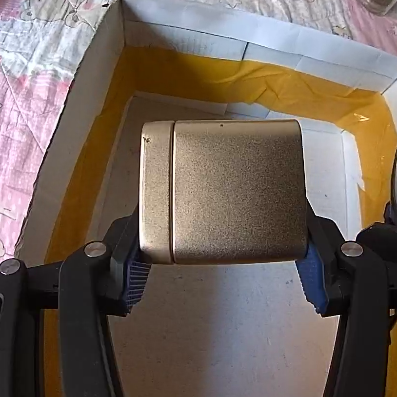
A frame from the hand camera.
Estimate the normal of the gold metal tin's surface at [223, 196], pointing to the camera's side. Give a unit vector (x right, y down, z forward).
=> [-0.07, -0.05, -1.00]
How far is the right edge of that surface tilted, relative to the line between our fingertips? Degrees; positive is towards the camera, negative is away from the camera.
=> 0
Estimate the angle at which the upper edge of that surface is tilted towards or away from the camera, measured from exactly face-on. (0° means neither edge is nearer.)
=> Away by 3°
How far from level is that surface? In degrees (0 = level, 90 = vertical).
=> 14°
